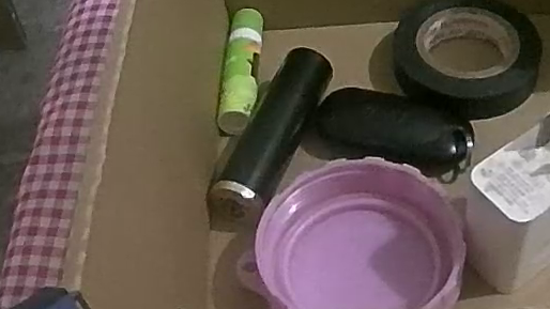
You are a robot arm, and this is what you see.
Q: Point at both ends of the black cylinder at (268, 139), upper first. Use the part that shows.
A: (316, 51) and (220, 228)
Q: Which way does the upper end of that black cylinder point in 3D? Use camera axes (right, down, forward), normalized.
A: [0.41, -0.76, 0.50]
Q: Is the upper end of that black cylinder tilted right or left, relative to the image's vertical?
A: right
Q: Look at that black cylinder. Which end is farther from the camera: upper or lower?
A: upper
